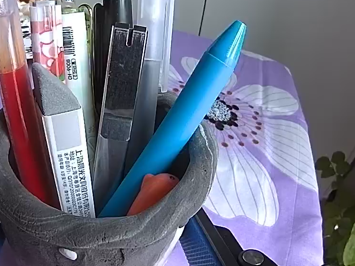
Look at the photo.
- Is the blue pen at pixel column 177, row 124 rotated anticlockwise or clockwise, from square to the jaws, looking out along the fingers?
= Clockwise.
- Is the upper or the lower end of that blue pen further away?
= The lower end.
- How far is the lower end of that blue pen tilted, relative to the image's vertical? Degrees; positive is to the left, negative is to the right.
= 35
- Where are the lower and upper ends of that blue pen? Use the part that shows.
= column 104, row 221 and column 243, row 23
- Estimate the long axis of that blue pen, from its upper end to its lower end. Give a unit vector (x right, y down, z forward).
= [-0.57, 0.79, 0.23]
